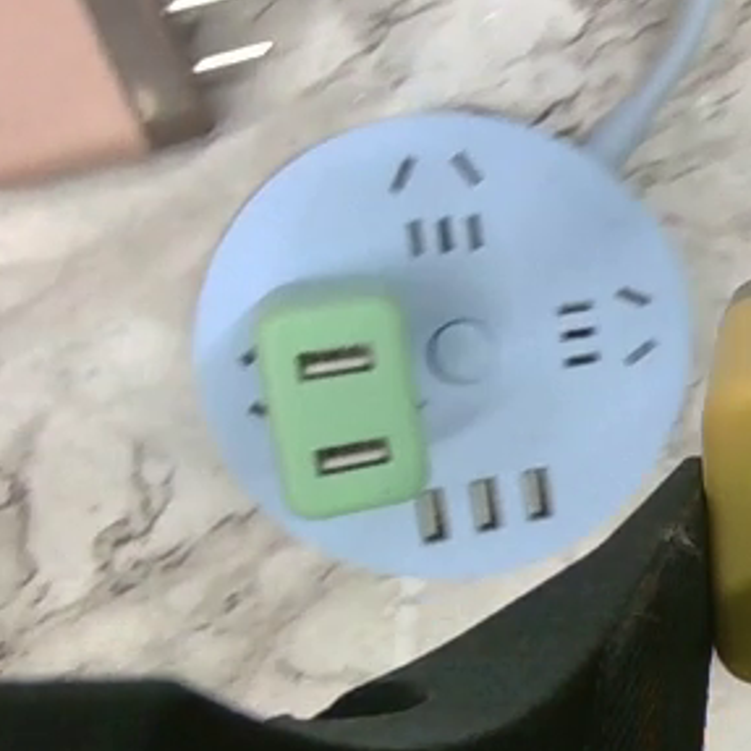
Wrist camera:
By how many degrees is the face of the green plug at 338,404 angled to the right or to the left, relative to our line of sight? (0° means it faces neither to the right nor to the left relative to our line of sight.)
1° to the left.
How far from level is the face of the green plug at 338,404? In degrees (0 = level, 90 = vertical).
3°.
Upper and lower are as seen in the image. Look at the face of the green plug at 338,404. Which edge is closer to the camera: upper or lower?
The upper edge.
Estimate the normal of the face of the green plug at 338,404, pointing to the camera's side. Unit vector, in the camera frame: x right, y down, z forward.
[0.00, 0.18, -0.98]
